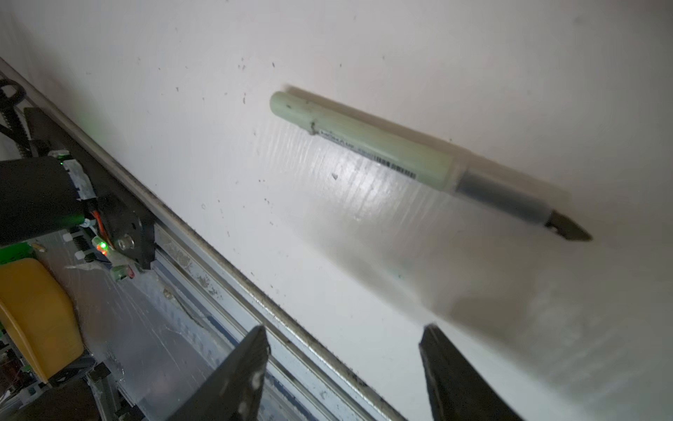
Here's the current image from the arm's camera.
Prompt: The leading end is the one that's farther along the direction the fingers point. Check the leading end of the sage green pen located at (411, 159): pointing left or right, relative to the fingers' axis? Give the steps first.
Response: Ends: left (271, 97); right (592, 238)
Axis, right to left (right, down, forward): [-0.84, -0.44, 0.30]
Fingers: [0.02, -0.47, 0.88]
Result: Left.

